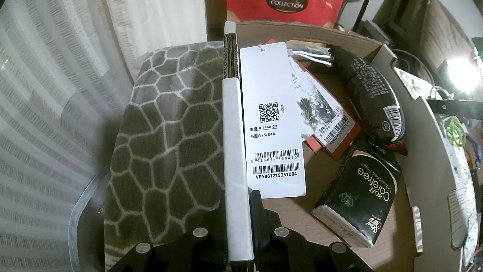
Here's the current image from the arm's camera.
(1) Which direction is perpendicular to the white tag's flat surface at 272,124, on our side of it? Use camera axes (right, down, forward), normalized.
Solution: x=-0.24, y=-0.20, z=-0.95
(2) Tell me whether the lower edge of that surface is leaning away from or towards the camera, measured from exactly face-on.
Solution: towards the camera
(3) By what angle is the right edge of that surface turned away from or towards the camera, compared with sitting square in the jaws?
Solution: 15° towards the camera
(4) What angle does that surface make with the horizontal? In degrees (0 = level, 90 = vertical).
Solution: 22°
